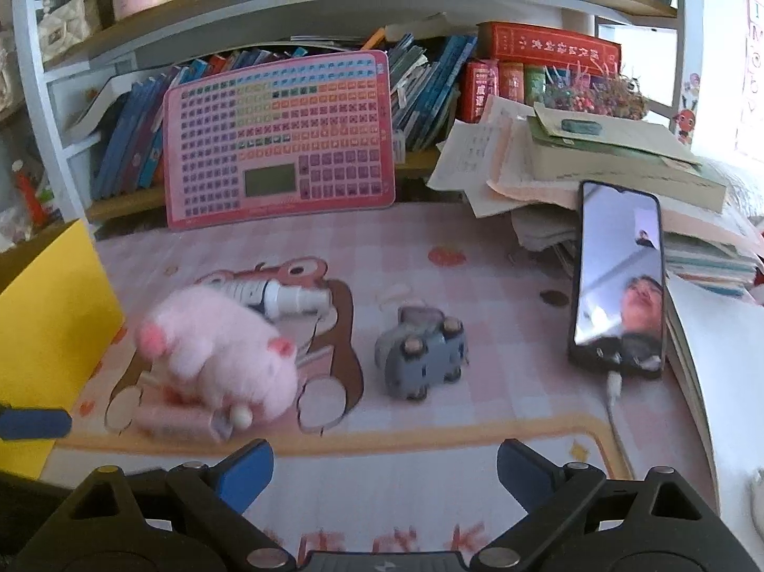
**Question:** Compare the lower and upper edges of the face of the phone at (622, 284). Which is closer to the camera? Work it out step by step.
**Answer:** Normal (right, down, forward): x=-0.26, y=-0.41, z=-0.87
Result: Lower

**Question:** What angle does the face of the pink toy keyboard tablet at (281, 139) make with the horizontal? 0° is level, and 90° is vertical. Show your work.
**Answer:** Normal (right, down, forward): x=-0.02, y=0.18, z=-0.98
Up: x=-0.05, y=-0.82, z=-0.57
Result: 66 degrees

